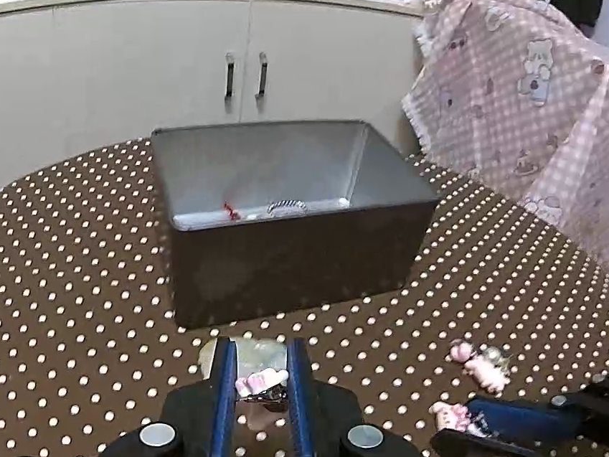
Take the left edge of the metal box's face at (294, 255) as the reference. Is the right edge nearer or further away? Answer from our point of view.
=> Further away
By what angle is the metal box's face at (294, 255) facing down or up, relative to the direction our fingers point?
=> Down by 27 degrees
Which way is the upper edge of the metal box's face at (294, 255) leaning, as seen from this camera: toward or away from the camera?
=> Toward the camera
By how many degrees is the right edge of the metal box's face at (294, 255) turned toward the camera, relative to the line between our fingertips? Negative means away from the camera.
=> -17
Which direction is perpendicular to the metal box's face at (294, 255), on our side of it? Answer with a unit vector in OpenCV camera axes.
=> x=0.37, y=0.62, z=-0.69
